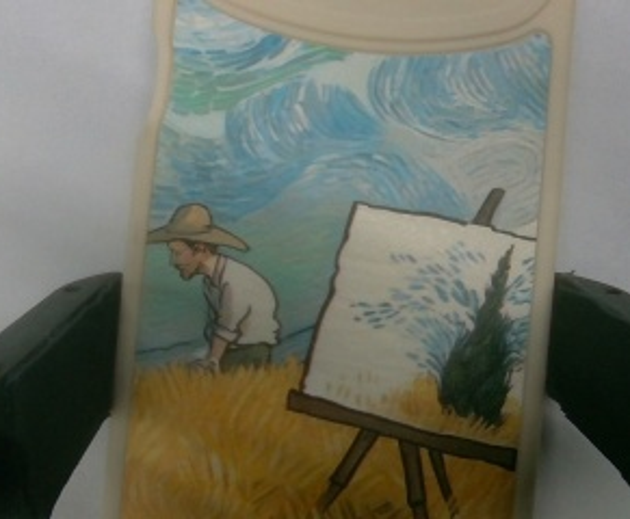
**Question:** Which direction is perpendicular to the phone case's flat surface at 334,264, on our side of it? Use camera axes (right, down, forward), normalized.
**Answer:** x=0.05, y=-0.05, z=-1.00

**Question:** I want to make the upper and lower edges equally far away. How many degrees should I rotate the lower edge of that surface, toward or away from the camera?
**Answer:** Turn it 2 degrees away from the camera.

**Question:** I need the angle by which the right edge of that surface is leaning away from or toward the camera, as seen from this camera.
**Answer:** 5 degrees away from the camera.

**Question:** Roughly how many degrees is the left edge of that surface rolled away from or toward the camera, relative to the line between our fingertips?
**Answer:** 1 degree away from the camera.

